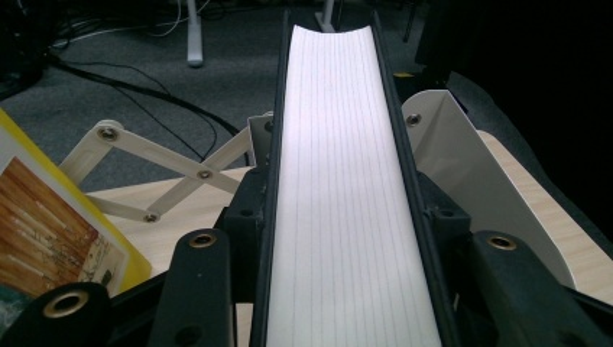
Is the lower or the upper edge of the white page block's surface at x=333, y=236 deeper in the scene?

upper

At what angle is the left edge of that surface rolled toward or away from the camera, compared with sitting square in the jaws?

away by 1 degree

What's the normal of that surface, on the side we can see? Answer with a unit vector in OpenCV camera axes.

x=-0.01, y=-0.56, z=-0.83

